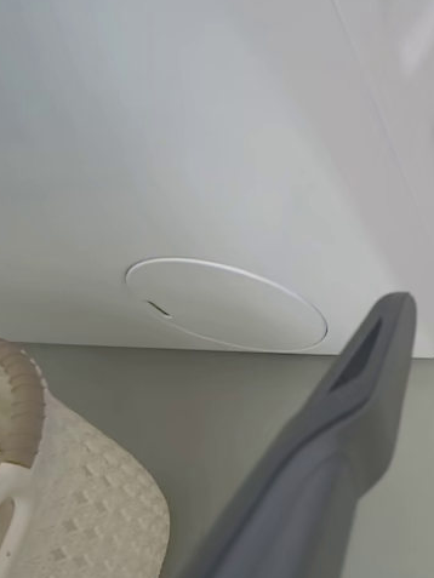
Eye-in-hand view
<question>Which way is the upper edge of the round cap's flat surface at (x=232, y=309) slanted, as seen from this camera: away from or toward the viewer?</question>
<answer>toward</answer>
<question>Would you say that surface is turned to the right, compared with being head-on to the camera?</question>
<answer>no</answer>
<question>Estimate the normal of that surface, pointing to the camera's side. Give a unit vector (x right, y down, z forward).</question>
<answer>(-0.33, 0.86, -0.40)</answer>
